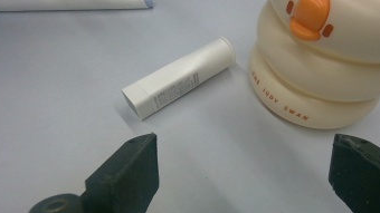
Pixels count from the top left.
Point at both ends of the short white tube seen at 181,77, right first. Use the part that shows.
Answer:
231,47 and 131,106
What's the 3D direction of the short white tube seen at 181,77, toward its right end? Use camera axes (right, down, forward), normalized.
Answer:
[0.81, -0.52, 0.28]
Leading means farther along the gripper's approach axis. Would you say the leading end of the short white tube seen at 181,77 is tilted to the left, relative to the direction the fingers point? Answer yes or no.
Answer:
no
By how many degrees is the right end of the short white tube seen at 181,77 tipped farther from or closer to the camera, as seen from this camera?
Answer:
19 degrees farther
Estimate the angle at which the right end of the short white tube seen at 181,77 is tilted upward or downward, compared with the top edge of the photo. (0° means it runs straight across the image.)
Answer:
30 degrees up
